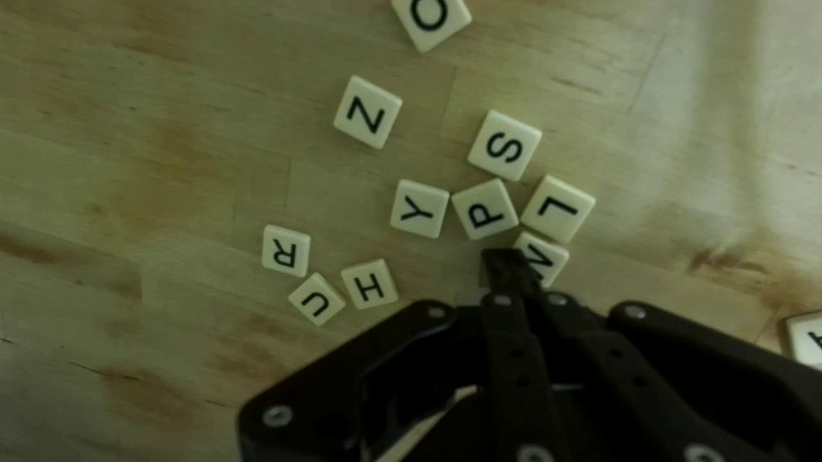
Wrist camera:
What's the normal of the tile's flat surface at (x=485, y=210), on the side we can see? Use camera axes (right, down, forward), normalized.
x=-0.20, y=0.41, z=-0.89

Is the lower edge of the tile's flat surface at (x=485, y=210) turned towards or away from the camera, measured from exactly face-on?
Away from the camera.

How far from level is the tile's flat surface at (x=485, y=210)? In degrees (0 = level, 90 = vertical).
0°.

